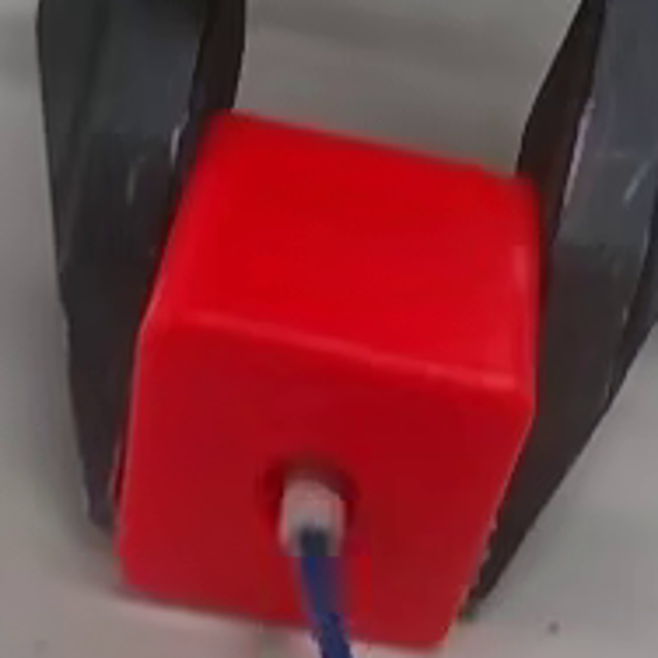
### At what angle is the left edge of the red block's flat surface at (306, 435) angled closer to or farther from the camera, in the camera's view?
9° farther from the camera.

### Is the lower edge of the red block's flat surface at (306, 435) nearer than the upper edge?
Nope.

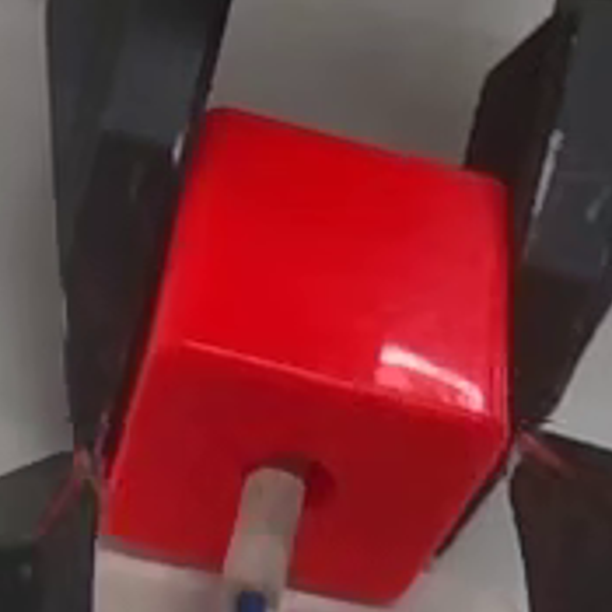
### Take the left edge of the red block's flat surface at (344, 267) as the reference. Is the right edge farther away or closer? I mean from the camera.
Farther away.

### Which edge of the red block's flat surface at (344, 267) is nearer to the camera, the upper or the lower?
The lower edge.

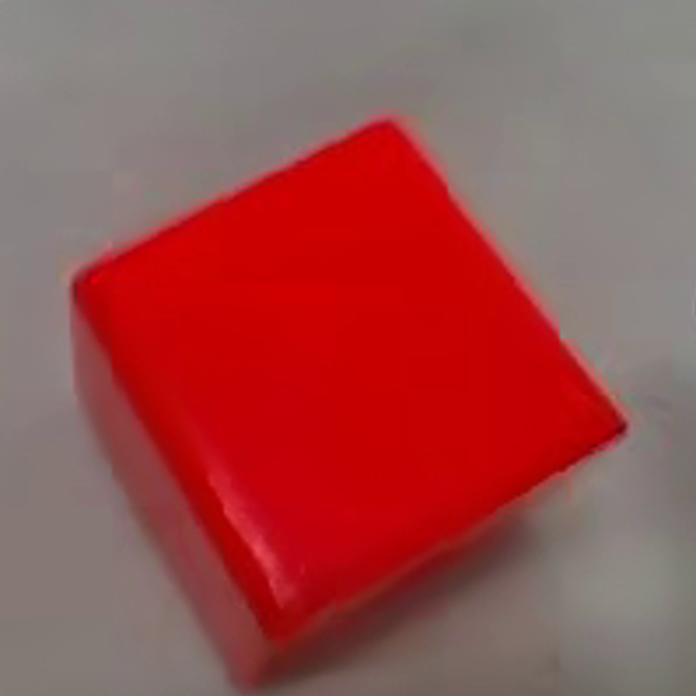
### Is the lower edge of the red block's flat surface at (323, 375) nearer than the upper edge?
Yep.

